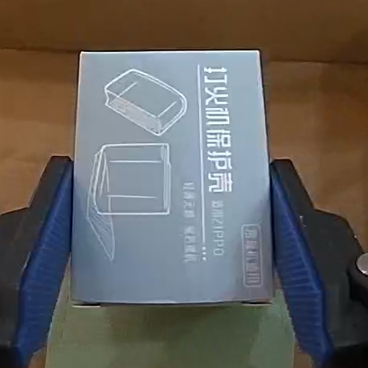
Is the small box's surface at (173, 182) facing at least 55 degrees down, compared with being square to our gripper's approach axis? no
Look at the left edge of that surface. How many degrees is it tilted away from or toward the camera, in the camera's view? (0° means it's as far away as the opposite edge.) 0 degrees
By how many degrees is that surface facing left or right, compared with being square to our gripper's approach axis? 1 degree left
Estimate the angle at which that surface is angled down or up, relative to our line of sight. 4 degrees up
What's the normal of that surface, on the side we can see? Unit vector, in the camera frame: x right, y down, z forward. x=0.03, y=-0.07, z=-1.00
